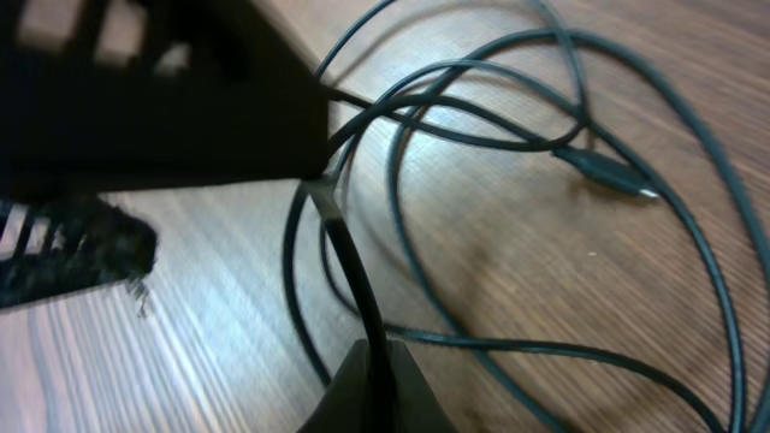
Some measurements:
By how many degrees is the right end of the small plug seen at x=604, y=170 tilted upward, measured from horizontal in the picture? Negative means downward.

-25

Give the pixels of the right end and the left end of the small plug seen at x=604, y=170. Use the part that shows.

x=658, y=195 and x=555, y=147

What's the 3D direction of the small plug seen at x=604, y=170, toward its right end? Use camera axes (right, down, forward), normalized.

[0.77, 0.50, -0.40]

